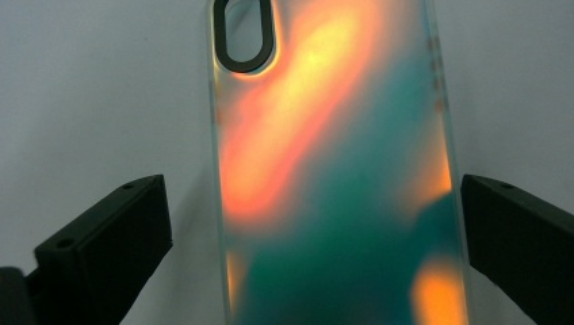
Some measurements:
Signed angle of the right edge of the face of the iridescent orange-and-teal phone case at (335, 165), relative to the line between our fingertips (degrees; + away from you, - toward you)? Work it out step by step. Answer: Normal (right, down, forward): [-0.10, -0.06, -0.99]
Line between the fingertips: [1.00, 0.00, 0.00]
Result: -6
